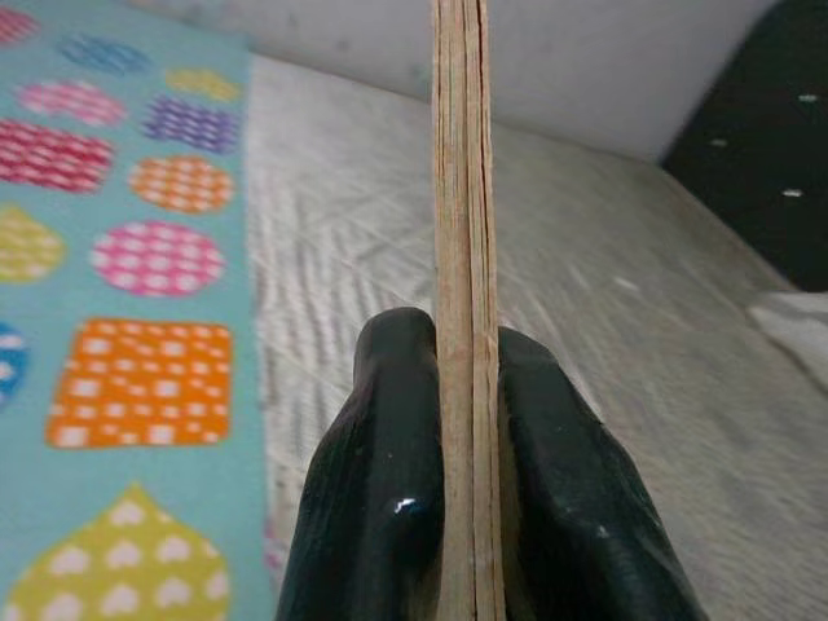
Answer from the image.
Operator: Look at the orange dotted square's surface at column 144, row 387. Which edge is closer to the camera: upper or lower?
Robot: Lower.
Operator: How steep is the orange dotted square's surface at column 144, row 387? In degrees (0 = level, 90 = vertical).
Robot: 1 deg.
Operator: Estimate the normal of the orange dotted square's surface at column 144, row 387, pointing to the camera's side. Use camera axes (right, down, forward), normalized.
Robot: x=0.34, y=-0.71, z=-0.61
